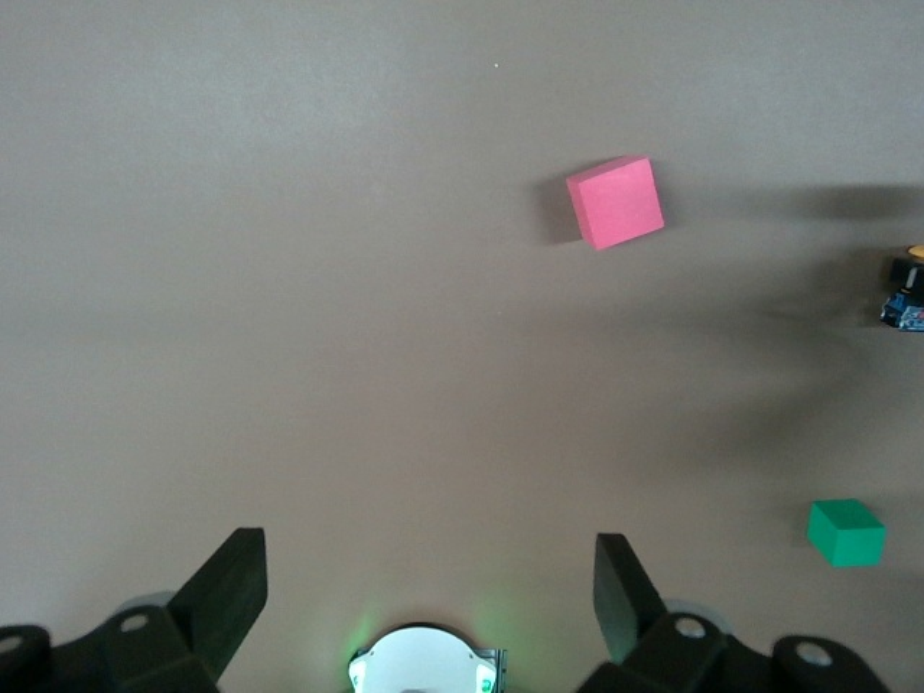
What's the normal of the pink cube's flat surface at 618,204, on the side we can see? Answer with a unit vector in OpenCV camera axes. (-0.07, 0.32, -0.94)
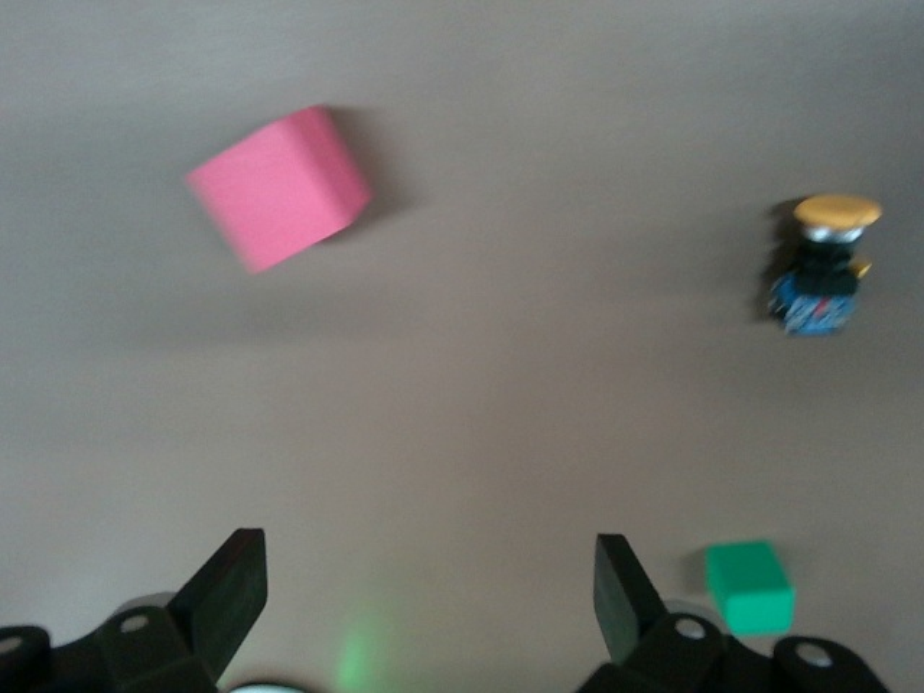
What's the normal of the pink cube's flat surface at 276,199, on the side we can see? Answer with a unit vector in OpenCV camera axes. (-0.12, 0.47, -0.87)
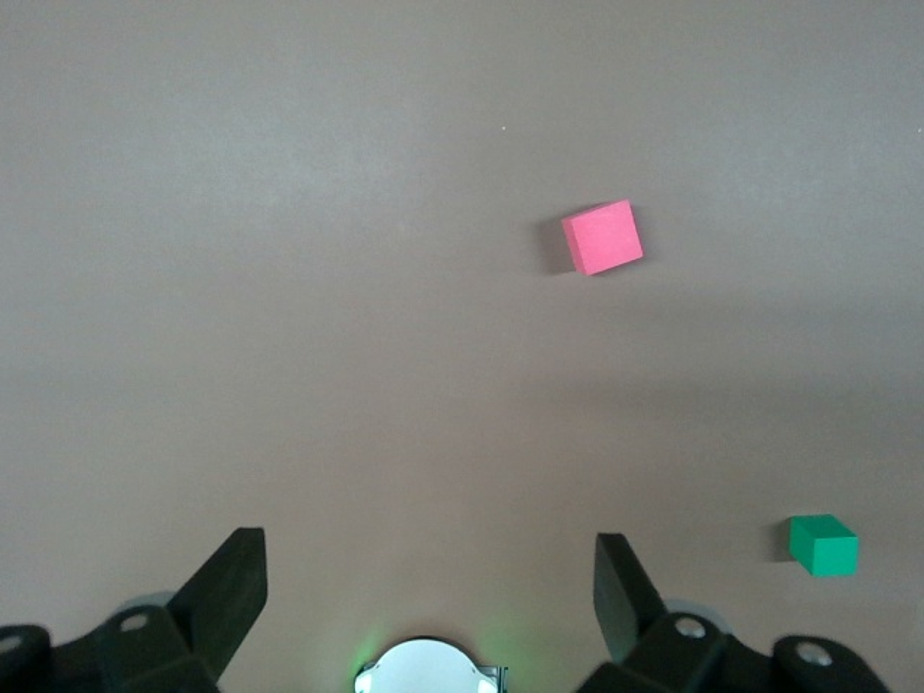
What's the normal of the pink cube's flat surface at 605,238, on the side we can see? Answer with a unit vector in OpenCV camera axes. (-0.08, 0.20, -0.98)
